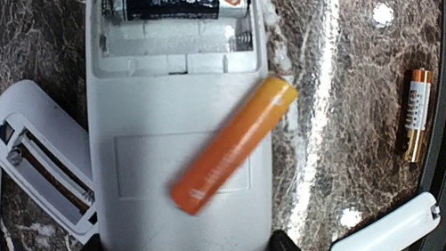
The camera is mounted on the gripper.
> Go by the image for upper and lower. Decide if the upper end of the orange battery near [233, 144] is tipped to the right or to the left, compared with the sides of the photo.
Right.
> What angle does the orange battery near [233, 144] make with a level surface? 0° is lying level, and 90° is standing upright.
7 degrees.
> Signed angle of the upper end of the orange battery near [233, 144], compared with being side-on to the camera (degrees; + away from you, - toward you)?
-3
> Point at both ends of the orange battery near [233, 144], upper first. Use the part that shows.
[284, 79] and [179, 207]
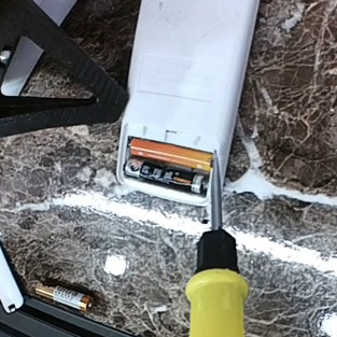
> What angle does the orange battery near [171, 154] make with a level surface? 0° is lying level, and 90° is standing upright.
0 degrees.
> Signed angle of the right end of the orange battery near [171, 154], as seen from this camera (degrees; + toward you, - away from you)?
20
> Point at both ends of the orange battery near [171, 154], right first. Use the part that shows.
[213, 163] and [129, 146]
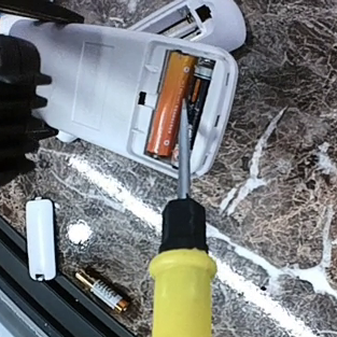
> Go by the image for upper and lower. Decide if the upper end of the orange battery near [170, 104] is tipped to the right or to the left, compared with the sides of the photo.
Right.
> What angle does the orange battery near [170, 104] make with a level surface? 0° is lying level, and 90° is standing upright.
11 degrees.
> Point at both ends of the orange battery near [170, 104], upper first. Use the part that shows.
[183, 53] and [157, 156]
